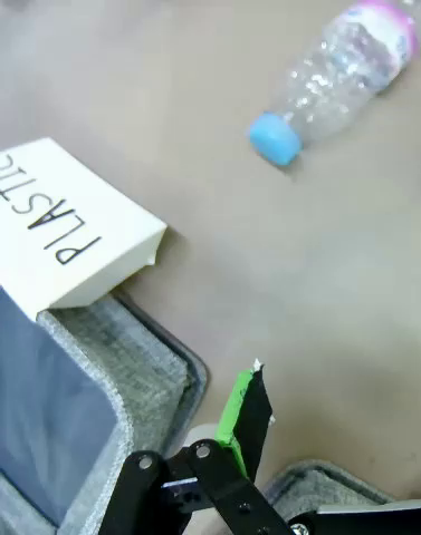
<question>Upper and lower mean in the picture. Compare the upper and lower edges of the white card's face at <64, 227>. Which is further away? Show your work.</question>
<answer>Normal (right, down, forward): x=0.24, y=-0.70, z=-0.67
Result: Upper.</answer>
